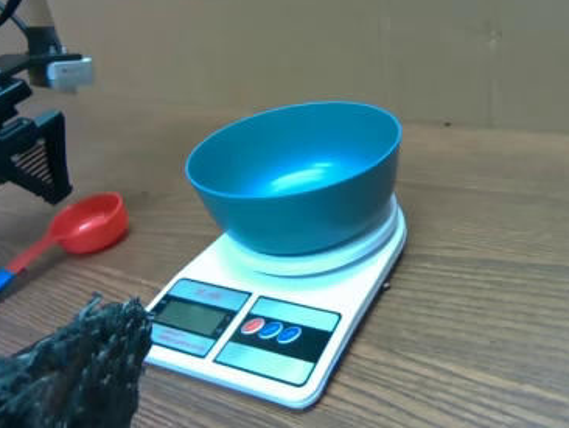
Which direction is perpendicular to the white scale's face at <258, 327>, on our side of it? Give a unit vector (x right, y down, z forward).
x=-0.25, y=-0.77, z=-0.58

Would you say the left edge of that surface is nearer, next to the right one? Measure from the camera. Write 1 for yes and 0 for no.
0

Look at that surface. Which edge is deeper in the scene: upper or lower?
The upper edge

